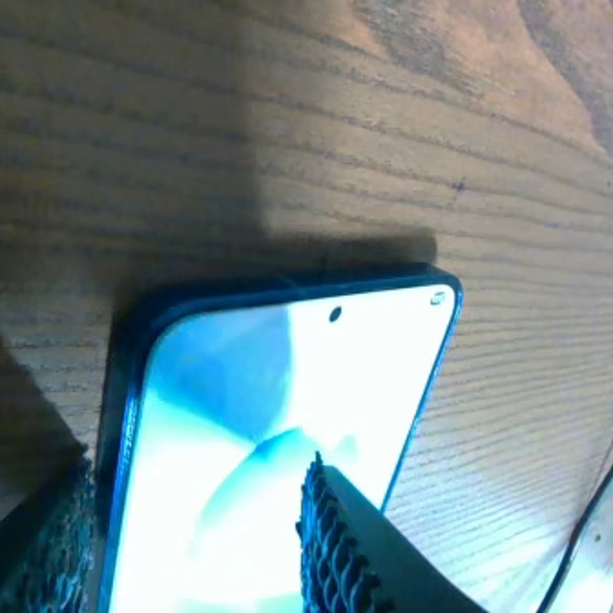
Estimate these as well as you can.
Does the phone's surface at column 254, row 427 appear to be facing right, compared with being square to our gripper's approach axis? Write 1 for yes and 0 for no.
1

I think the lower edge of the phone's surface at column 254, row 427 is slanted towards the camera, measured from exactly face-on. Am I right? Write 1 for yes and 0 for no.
0

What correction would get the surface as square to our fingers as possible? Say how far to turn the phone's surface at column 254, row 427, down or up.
Turn it 1° up.

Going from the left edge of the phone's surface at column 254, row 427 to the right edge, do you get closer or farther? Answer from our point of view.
Farther.

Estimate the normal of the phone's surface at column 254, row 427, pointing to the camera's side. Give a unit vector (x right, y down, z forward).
[0.64, 0.42, -0.64]

